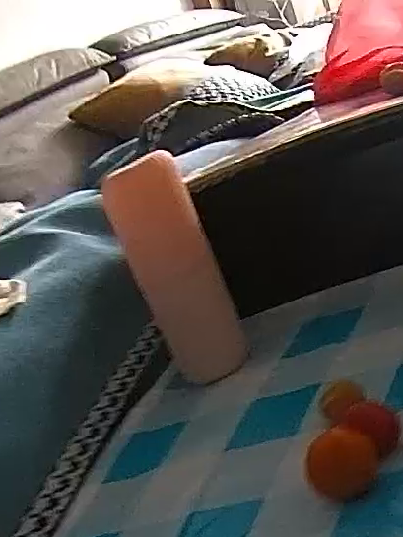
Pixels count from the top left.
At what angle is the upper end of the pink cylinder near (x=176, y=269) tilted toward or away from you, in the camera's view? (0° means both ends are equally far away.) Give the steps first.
Ends: upper (x=134, y=160); lower (x=223, y=378)
Axis, lower to upper (right, down, forward): [-0.41, -0.89, -0.22]
Result: 12° toward me

